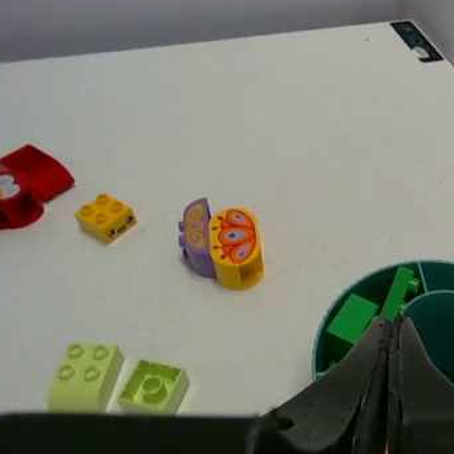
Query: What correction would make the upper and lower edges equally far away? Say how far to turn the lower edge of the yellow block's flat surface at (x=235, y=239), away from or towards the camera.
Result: turn it away from the camera by 42°
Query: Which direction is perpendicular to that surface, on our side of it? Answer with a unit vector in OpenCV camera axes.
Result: [-0.13, -0.68, -0.73]
